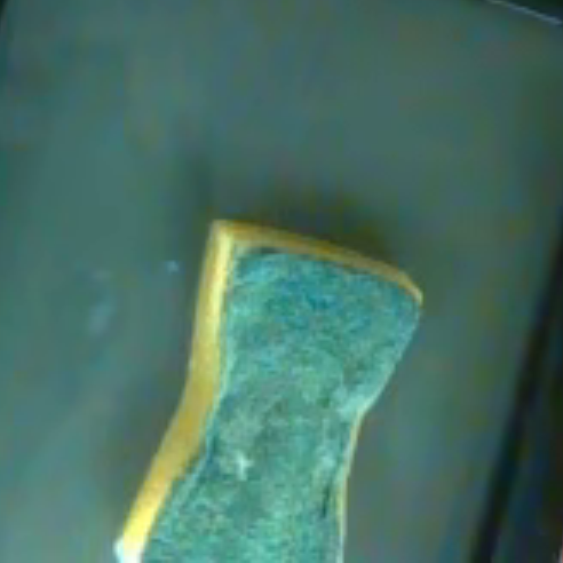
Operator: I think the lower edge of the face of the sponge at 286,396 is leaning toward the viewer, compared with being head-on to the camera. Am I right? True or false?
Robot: False
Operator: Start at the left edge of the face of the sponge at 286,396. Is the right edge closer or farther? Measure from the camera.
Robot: Farther
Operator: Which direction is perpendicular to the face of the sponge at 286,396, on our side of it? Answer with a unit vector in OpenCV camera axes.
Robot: x=0.22, y=0.16, z=-0.96
